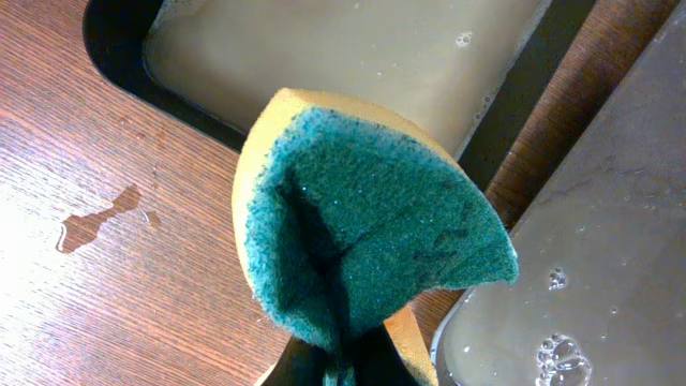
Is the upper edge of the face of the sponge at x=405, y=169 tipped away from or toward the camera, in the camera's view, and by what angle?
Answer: 13° toward the camera.
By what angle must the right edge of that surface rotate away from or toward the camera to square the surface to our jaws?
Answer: Turn it 10° toward the camera.
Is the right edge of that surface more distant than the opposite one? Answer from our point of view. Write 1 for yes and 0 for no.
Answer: 1
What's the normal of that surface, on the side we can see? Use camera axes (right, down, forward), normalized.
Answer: [0.17, 0.28, -0.95]
